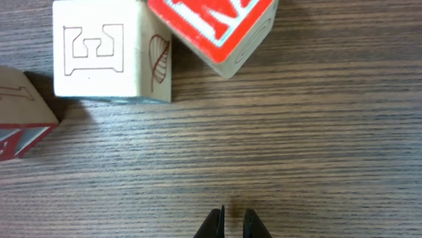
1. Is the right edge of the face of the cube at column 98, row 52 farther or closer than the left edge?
closer
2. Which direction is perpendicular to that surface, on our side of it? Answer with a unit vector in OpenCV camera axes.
(-0.18, 0.00, -0.98)
